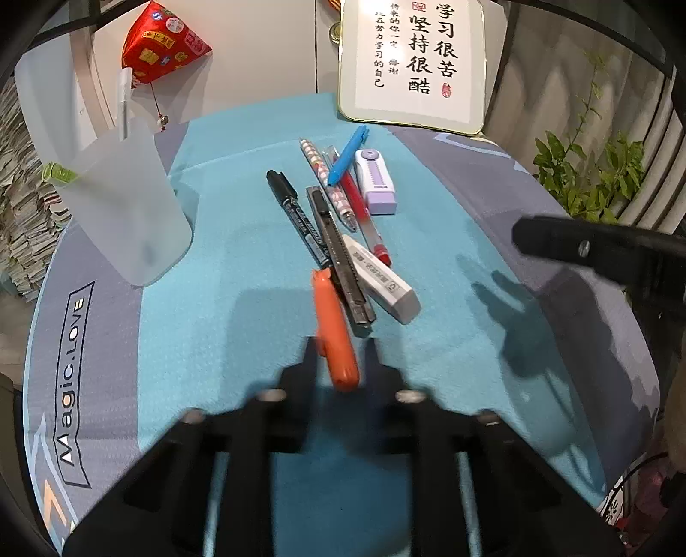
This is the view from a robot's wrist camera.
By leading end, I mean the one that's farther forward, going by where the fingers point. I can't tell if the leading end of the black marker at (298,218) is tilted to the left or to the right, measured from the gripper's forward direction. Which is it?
to the left
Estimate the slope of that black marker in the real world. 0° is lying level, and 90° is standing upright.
1°
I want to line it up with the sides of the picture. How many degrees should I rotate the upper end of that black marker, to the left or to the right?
turn it to the right by 30°
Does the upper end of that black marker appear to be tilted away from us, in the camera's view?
yes
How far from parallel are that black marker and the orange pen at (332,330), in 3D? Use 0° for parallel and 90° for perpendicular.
14°
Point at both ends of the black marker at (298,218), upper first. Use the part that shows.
(271,169) and (326,267)
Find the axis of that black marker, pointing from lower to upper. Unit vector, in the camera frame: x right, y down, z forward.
x=-0.45, y=-0.75, z=0.48
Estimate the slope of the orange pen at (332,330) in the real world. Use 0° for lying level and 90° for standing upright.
1°
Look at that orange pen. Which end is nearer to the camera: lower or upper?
the lower end
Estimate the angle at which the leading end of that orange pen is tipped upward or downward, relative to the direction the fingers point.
upward by 40°
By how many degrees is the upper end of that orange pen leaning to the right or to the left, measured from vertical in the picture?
to the left by 13°
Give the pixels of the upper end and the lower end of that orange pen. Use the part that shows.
(319,269) and (347,390)
